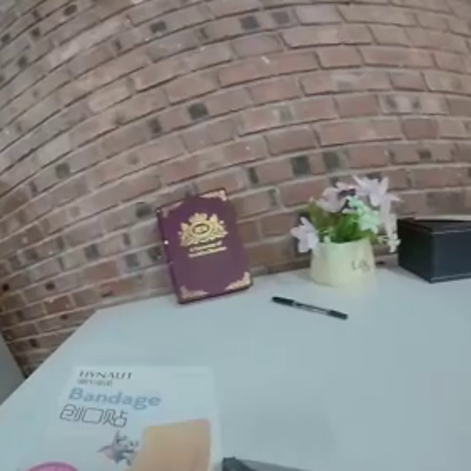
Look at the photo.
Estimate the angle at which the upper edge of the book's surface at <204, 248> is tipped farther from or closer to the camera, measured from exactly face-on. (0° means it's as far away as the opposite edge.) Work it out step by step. Normal (right, down, forward): [0.08, -0.32, -0.94]
Result: 16 degrees farther from the camera
